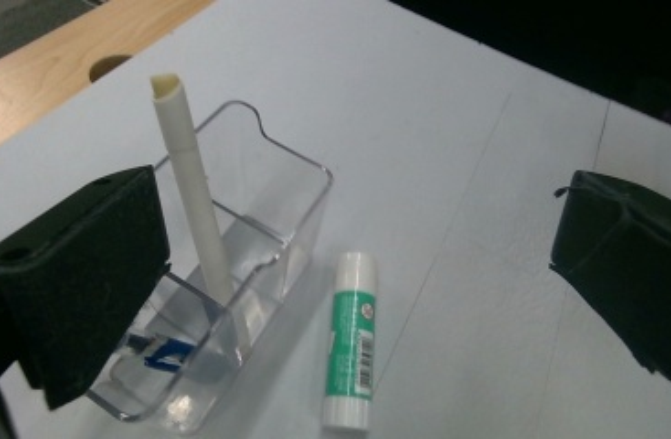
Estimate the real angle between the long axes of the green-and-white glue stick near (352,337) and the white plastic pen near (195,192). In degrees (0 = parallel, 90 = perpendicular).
65°
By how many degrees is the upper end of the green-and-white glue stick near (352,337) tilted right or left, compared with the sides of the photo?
5° right
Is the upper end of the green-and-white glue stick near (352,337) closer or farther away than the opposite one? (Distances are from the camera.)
farther away
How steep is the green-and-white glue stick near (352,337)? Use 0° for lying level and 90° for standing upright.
0°
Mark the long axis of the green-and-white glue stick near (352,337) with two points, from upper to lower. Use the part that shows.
(359,253) and (343,431)
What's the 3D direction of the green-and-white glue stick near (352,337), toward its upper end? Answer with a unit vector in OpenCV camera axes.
[0.11, -0.84, 0.54]
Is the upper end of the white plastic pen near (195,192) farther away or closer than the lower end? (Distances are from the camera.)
closer
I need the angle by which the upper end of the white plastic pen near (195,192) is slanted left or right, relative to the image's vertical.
15° left
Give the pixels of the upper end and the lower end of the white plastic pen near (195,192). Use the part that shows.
(162,74) and (225,302)
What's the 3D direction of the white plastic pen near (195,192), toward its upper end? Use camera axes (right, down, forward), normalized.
[-0.06, -0.85, -0.53]
